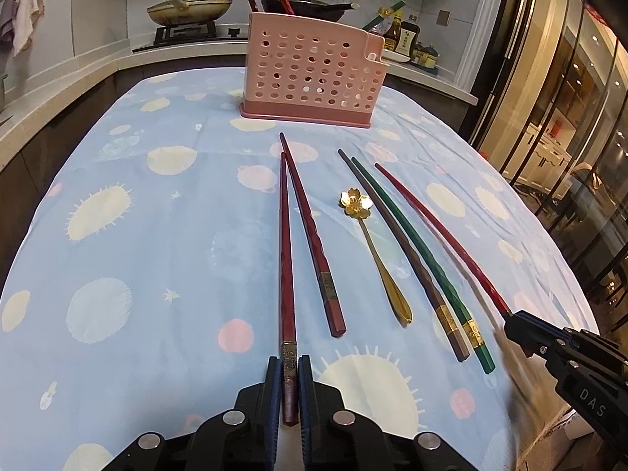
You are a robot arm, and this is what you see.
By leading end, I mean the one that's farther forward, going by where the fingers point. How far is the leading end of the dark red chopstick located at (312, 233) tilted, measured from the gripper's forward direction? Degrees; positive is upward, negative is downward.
42
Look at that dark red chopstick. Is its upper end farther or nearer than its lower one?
Farther
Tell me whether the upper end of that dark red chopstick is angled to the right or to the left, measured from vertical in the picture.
To the left
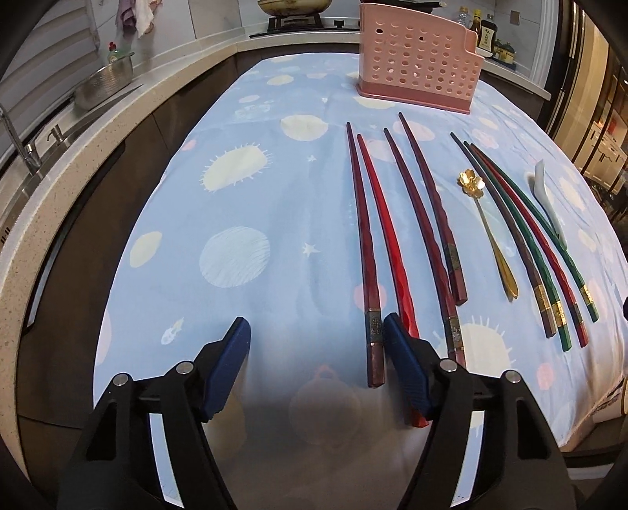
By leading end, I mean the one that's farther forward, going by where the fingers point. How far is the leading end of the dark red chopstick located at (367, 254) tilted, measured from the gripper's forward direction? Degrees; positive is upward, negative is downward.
42
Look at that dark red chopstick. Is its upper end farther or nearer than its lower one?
Farther
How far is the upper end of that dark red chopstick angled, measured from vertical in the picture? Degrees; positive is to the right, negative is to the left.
-6
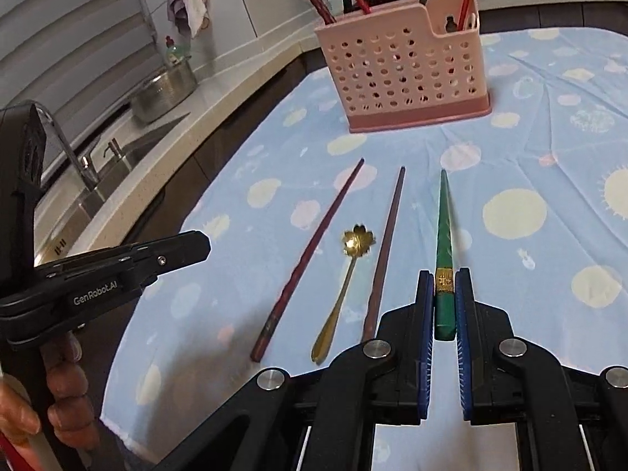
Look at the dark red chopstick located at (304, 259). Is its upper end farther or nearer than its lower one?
Farther
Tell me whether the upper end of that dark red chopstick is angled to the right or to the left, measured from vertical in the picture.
To the right
